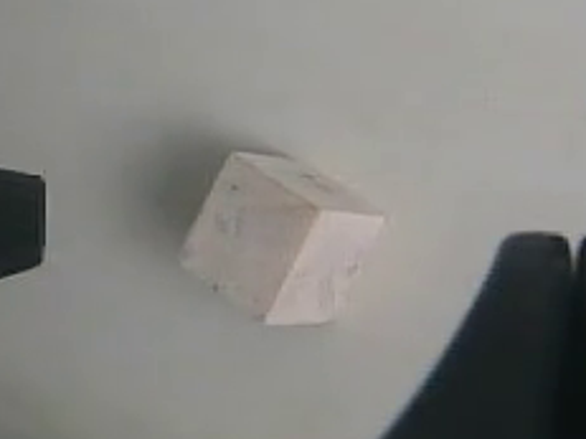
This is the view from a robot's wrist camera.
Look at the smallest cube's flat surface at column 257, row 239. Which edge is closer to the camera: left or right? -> Right
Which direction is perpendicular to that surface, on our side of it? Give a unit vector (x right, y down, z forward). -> (-0.65, -0.10, -0.75)
